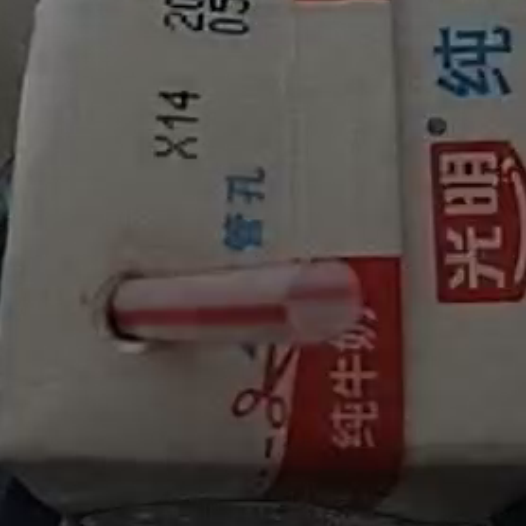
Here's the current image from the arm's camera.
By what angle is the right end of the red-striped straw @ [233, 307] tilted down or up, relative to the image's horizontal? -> up by 4 degrees
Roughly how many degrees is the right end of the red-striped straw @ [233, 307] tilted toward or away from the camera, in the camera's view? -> toward the camera by 4 degrees
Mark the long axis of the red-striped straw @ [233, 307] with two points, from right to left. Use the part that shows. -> [360, 298] and [106, 314]
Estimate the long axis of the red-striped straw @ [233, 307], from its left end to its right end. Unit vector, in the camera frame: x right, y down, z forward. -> x=1.00, y=-0.07, z=-0.03
